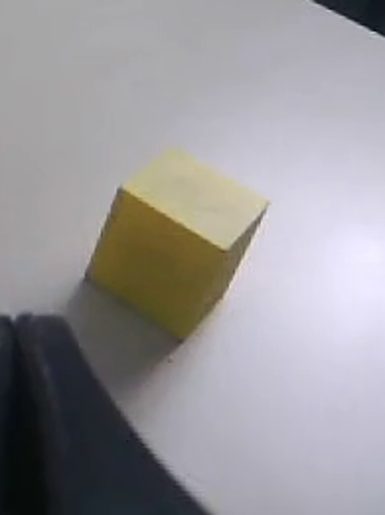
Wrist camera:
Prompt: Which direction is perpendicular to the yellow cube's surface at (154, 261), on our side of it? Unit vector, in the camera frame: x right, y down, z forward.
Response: (-0.47, 0.47, -0.75)

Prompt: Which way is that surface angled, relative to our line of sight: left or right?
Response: left

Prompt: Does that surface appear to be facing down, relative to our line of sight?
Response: yes

